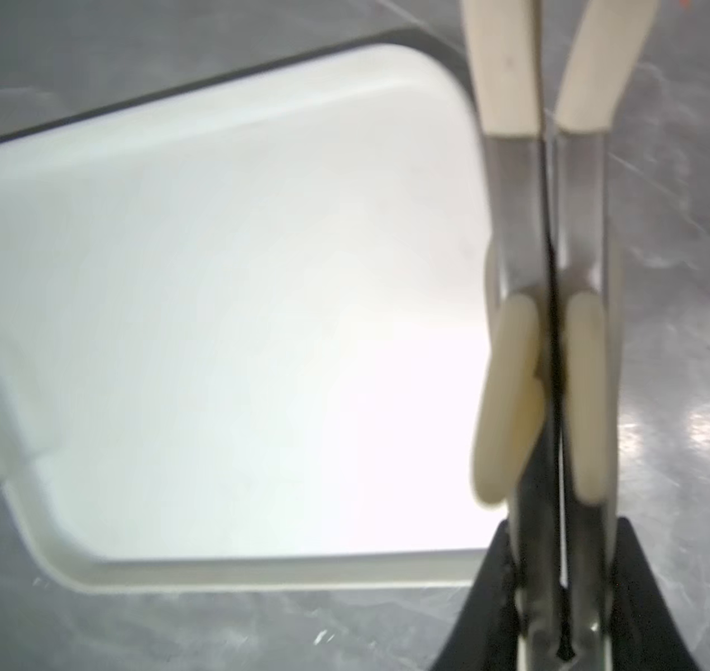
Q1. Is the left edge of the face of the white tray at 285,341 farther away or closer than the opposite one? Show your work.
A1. Normal (right, down, forward): [-0.58, 0.23, -0.78]
Result: farther away

